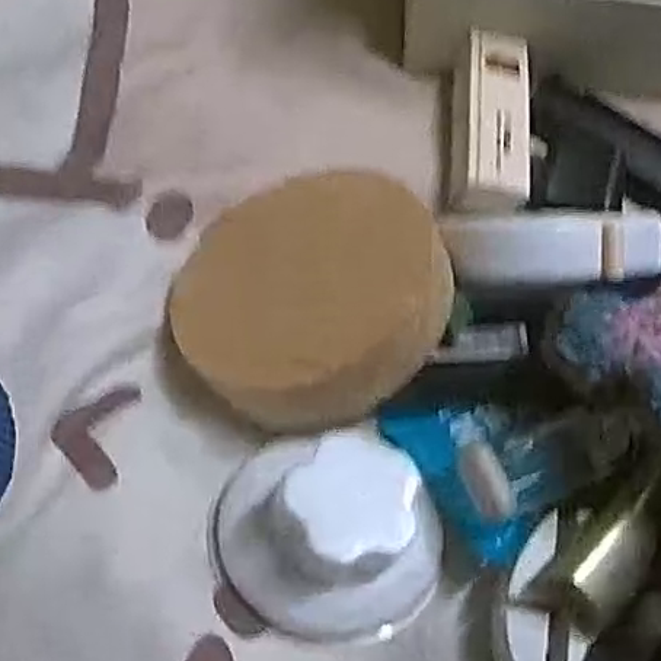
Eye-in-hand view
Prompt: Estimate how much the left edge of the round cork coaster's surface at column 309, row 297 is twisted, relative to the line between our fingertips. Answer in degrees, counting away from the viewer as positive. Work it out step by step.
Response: Normal (right, down, forward): x=-0.36, y=-0.57, z=-0.74
Line between the fingertips: x=1.00, y=0.01, z=-0.04
Result: 20

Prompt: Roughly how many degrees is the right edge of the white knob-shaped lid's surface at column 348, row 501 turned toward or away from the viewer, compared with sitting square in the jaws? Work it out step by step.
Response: Normal (right, down, forward): x=0.14, y=-0.39, z=-0.91
Line between the fingertips: x=1.00, y=0.01, z=-0.04
Result: Away by 10 degrees

